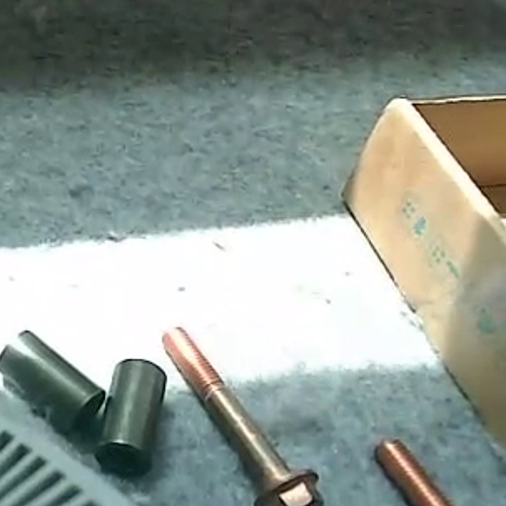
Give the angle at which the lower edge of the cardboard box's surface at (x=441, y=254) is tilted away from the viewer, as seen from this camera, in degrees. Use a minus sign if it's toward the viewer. 6
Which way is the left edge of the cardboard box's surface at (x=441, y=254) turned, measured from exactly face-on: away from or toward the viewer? away
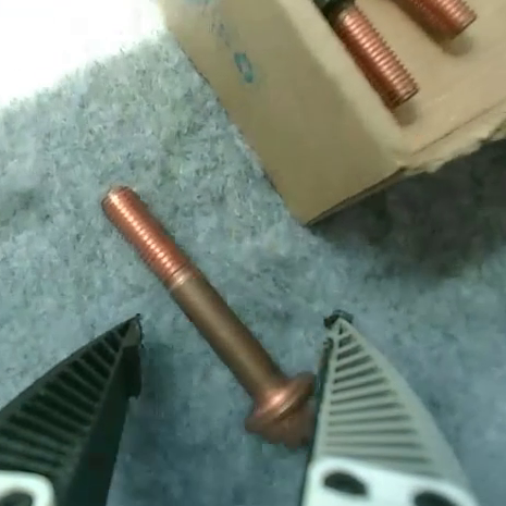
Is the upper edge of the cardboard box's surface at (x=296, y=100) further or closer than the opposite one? closer
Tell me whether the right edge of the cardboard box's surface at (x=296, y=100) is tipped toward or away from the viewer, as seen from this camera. toward
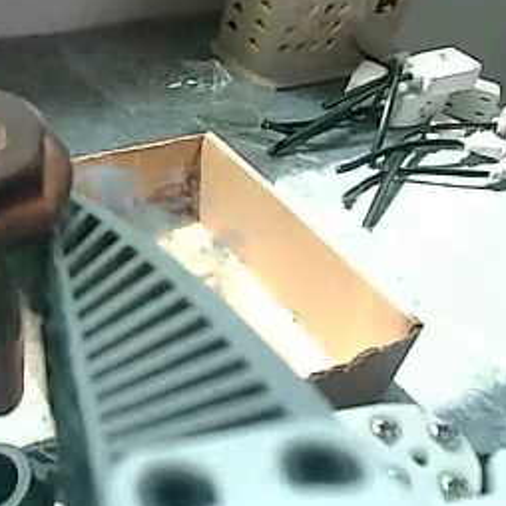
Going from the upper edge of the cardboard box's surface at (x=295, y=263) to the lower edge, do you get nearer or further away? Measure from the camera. further away
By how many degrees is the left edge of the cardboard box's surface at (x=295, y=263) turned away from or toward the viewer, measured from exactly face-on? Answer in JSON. {"direction": "away", "degrees": 44}
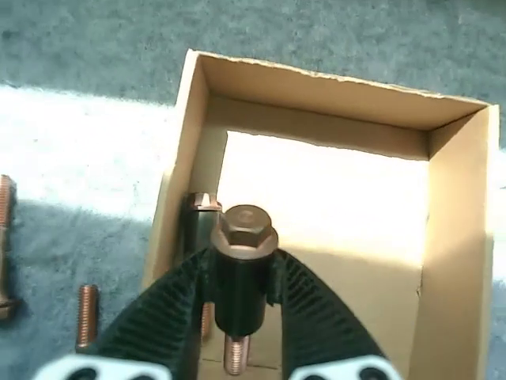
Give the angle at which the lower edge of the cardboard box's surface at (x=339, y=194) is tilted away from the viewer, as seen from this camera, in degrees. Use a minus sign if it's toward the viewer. -6
